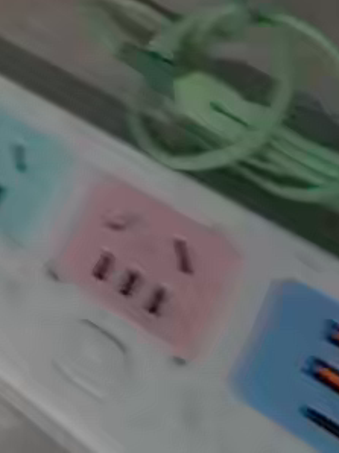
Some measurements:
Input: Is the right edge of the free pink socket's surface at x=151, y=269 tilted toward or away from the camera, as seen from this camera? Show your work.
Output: Normal (right, down, forward): (-0.13, -0.39, -0.91)
Result: toward the camera
